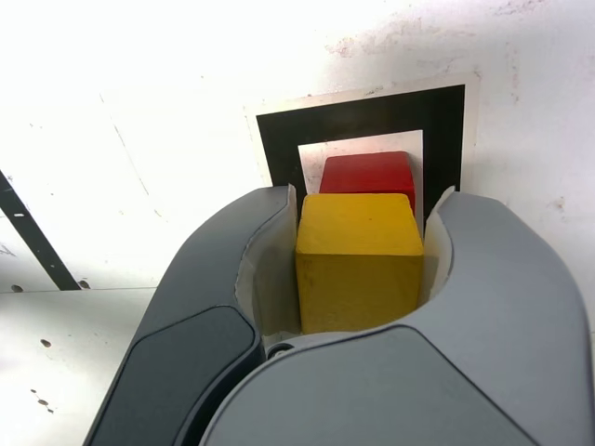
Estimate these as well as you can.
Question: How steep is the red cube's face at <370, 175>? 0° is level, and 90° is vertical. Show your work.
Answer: Normal (right, down, forward): (-0.14, -0.85, -0.51)
Up: (-0.14, 0.54, -0.83)
Result: 89 deg

